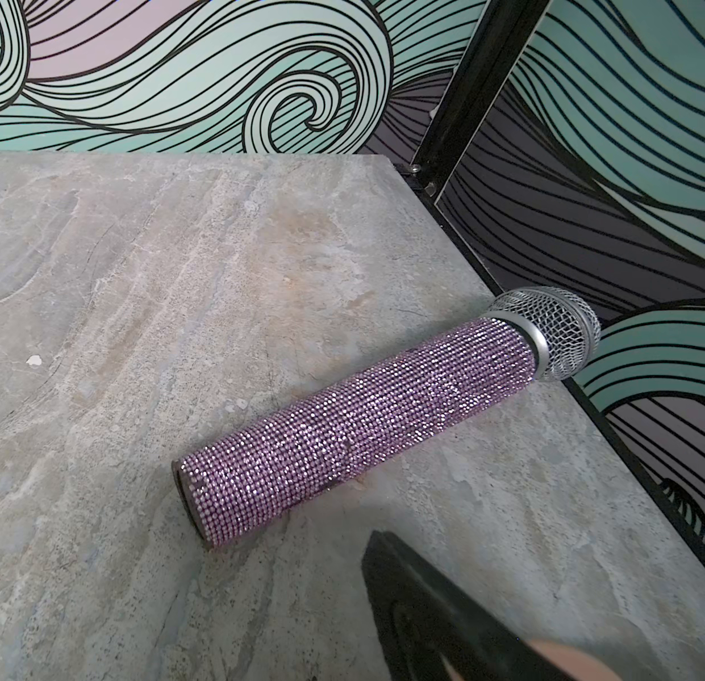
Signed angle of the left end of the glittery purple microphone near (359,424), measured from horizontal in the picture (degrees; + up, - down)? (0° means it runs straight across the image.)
-26
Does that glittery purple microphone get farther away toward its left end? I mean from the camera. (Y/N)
N
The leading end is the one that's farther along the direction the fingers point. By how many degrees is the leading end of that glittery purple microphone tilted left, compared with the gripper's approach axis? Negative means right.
-69
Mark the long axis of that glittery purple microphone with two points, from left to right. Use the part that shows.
(186,509) and (592,308)
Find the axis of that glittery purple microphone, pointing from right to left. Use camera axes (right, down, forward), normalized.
(-0.73, 0.32, -0.60)
